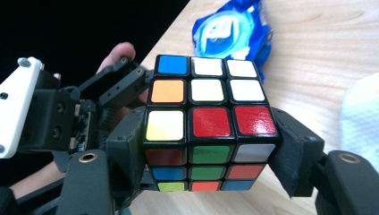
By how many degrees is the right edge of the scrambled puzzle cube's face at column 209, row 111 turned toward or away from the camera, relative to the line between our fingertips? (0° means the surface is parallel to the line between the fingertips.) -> 2 degrees away
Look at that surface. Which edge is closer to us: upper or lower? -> lower
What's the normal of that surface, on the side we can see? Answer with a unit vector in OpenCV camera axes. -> x=0.04, y=-0.63, z=-0.78
